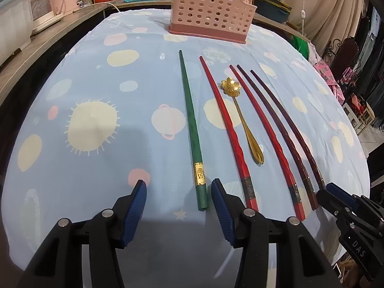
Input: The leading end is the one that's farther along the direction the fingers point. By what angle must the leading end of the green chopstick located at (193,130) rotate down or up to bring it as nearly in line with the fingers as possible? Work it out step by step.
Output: Ends: upper (179,50); lower (203,210)
Axis, lower to upper (right, down, forward): x=-0.11, y=-0.87, z=0.49
Fingers: x=-0.10, y=-0.28, z=0.95
Result: Turn it 44° down
